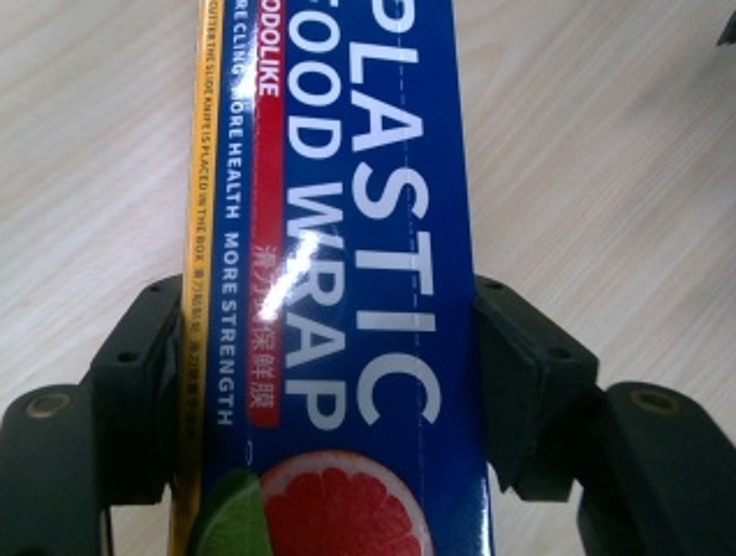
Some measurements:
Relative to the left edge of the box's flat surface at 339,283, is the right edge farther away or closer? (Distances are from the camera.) Farther away.
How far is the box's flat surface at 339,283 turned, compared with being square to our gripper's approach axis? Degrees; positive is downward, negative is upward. -35
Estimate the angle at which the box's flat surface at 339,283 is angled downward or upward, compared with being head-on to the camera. Up by 17°.
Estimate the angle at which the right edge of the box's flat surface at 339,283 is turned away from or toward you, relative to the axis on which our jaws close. Away by 5°.
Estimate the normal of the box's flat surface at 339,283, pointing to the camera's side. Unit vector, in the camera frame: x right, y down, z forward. (0.26, -0.30, -0.92)
